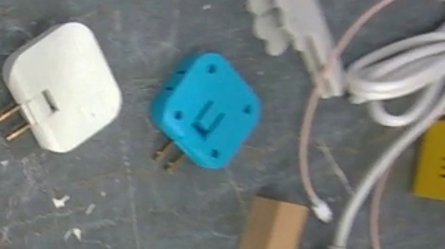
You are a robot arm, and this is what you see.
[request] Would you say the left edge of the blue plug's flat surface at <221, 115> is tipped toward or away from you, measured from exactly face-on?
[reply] Toward
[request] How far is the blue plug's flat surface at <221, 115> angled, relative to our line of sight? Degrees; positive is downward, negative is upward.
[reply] 6
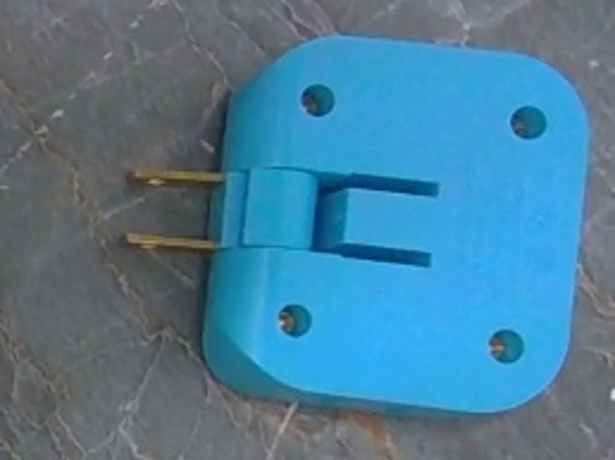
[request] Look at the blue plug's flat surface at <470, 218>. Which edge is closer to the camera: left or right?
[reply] Left
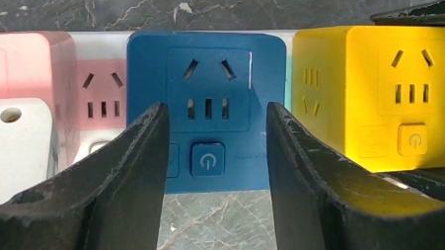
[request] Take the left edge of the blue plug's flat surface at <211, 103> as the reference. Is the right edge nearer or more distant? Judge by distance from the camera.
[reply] More distant
